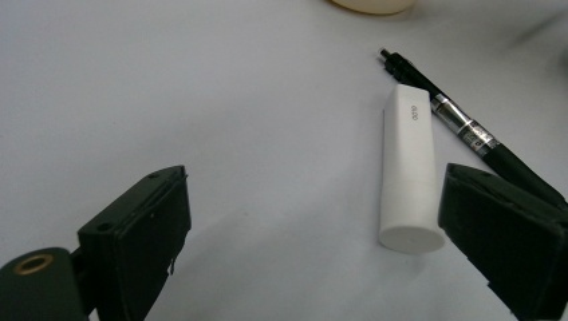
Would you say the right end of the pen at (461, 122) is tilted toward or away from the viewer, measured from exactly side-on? toward the viewer
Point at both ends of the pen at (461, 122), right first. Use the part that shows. (559, 213) and (382, 49)
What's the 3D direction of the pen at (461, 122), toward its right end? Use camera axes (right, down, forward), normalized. (0.49, 0.76, -0.44)
